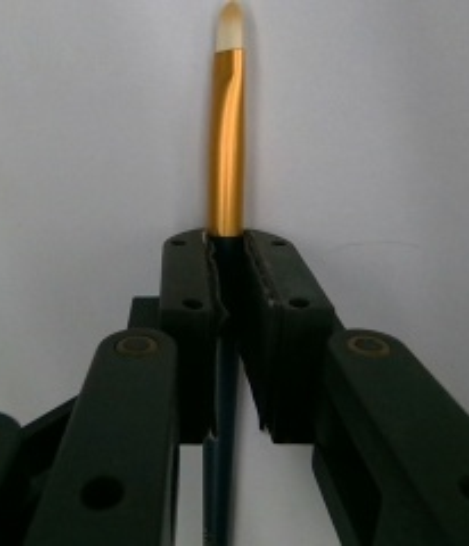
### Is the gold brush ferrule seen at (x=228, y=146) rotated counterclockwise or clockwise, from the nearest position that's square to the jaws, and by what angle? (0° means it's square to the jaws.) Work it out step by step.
Ends: upper (x=229, y=49); lower (x=226, y=235)
Axis, lower to upper (right, down, forward): (0.02, -0.97, -0.22)
Fingers: (-0.08, -0.32, 0.94)
Result: 0 deg

